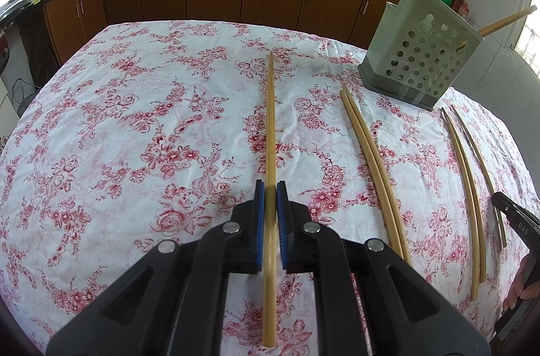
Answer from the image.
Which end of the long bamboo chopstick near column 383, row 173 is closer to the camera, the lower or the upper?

Lower.

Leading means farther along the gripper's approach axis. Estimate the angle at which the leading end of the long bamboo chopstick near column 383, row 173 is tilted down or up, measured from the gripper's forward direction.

Up by 37°.

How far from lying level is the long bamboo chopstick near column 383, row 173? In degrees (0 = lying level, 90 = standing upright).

1°.

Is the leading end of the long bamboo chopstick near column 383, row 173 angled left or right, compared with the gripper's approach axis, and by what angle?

Left by 6°.

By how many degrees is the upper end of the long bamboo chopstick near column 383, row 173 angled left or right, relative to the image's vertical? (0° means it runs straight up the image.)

Left by 20°.

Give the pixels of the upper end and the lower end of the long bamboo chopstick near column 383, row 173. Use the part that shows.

column 343, row 84 and column 408, row 264

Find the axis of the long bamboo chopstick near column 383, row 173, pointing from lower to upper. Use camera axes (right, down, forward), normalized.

[-0.08, -0.89, 0.45]

